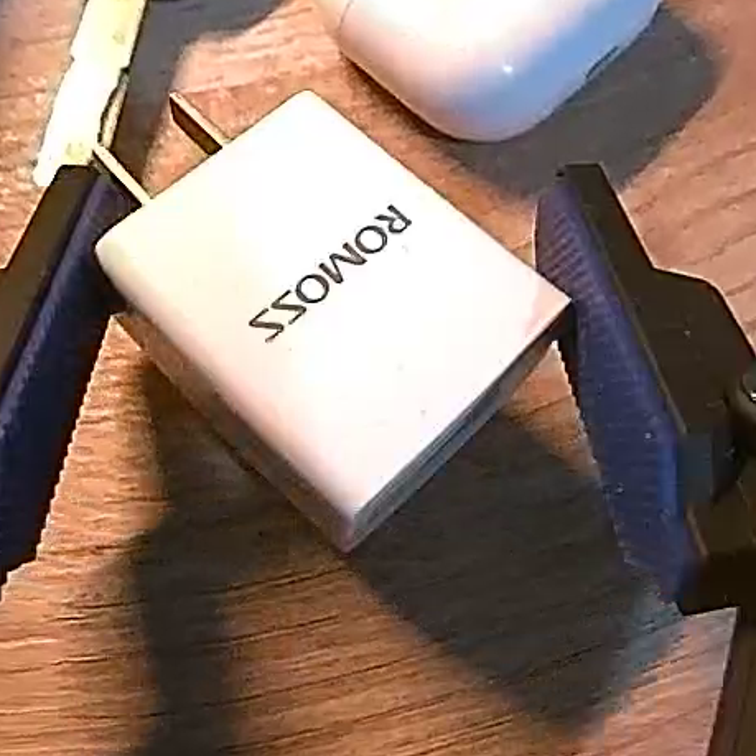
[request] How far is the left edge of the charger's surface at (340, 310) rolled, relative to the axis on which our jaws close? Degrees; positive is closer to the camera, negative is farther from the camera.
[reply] 1
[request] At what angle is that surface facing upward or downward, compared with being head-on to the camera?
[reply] 22 degrees up
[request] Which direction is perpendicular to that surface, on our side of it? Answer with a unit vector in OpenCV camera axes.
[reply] [0.06, -0.31, -0.95]
